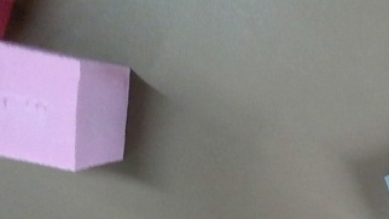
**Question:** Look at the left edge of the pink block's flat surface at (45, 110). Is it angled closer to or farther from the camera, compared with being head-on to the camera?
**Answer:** farther

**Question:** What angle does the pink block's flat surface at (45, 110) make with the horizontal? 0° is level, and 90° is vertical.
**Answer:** 1 deg

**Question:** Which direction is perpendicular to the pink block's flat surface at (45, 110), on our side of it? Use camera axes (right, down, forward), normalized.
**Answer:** x=-0.30, y=0.04, z=-0.95

